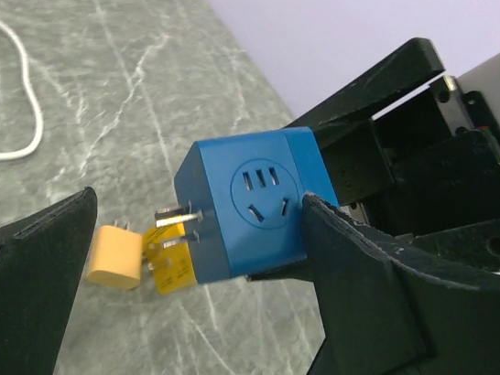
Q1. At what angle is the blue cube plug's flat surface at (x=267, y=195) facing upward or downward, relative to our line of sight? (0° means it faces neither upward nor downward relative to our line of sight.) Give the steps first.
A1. Normal (right, down, forward): (0.35, -0.28, -0.89)
Result: 17° upward

